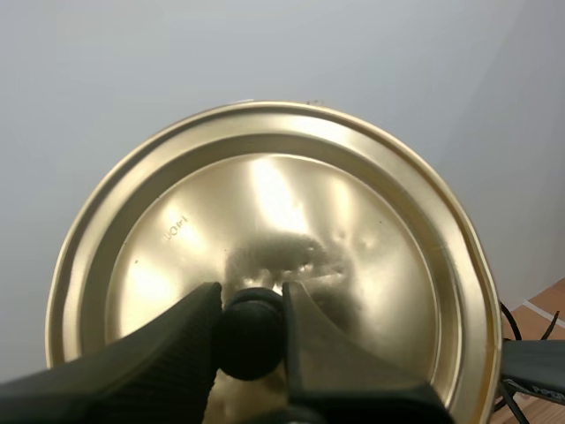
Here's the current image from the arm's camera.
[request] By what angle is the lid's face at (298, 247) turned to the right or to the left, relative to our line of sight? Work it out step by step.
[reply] Normal (right, down, forward): [-0.12, -0.05, -0.99]
Result: 4 deg left
